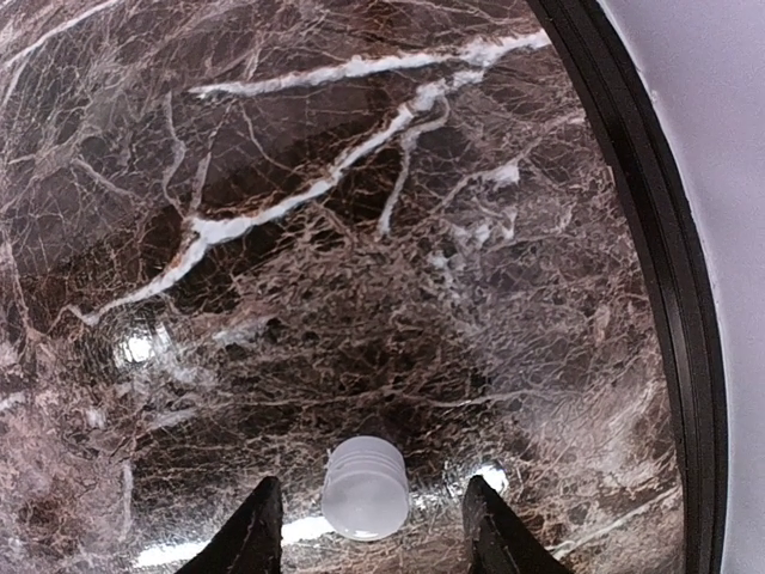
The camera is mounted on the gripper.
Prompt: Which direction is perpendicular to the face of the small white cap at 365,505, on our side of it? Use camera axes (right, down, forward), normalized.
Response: [0.03, -0.13, -0.99]

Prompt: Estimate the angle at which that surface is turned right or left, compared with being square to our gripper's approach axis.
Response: right by 1 degree

